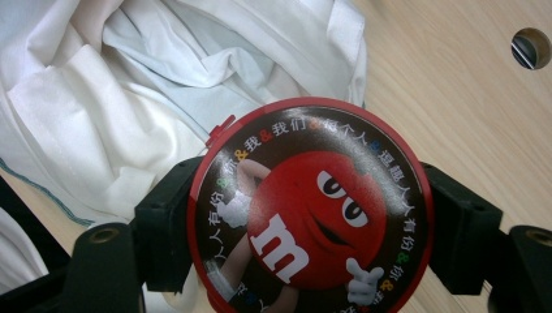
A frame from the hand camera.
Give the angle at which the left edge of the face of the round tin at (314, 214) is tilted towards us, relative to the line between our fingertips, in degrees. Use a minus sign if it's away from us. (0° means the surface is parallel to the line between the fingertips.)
0

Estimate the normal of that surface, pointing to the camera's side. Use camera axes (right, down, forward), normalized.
[0.00, 0.06, -1.00]

